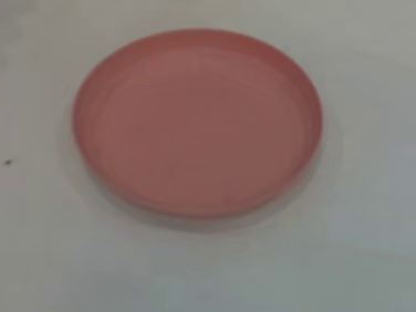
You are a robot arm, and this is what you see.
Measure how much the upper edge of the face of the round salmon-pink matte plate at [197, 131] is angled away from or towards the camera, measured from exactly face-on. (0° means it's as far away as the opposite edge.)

42° away

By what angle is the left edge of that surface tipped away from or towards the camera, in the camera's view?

4° away

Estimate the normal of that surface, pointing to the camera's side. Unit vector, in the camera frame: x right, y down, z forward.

(-0.04, -0.64, -0.77)

